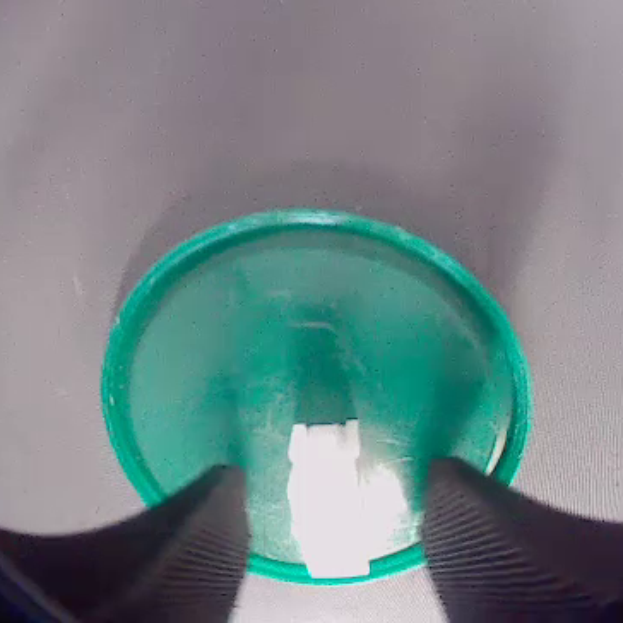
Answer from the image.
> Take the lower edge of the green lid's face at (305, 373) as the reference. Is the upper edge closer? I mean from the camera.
Yes
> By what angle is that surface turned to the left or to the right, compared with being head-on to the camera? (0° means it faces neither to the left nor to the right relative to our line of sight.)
Left by 7 degrees
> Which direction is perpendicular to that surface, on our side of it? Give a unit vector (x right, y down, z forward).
x=-0.10, y=0.13, z=-0.99
